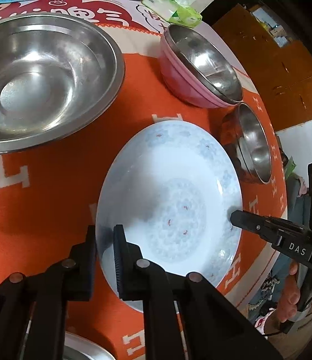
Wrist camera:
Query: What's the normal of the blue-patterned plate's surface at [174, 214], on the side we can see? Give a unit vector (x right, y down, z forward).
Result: (0.55, -0.11, -0.83)
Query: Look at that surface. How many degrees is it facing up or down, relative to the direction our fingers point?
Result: 20 deg up
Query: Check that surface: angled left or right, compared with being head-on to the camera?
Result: right
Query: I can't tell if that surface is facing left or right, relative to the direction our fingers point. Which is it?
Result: right
